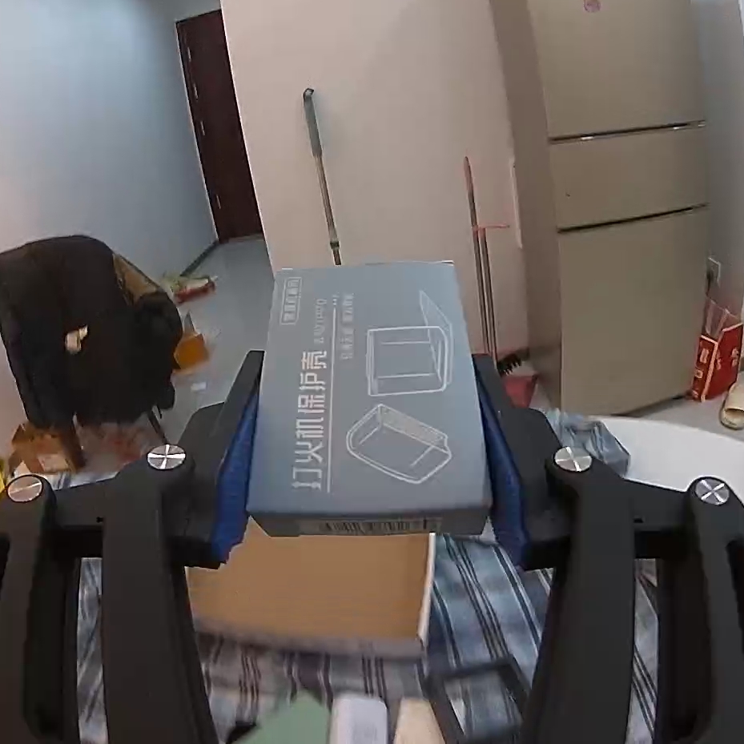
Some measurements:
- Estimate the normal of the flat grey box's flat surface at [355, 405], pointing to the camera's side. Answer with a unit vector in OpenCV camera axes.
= x=-0.07, y=-0.50, z=-0.86
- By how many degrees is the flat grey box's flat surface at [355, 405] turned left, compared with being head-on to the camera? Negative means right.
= 6
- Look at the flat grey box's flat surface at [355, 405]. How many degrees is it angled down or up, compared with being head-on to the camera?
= up by 26 deg
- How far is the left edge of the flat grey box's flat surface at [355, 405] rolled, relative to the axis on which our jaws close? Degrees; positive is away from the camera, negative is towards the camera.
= 5
